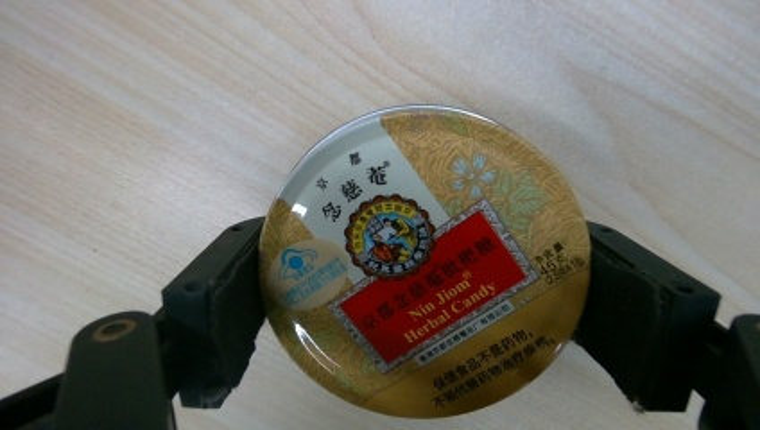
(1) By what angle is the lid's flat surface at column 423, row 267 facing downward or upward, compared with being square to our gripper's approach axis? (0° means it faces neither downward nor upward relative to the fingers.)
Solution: 7 degrees up.
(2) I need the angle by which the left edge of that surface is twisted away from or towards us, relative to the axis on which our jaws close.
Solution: 2 degrees away.
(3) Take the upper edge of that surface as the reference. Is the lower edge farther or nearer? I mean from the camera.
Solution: Farther.
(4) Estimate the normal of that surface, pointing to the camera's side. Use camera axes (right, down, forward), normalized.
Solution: [-0.02, 0.19, -0.98]
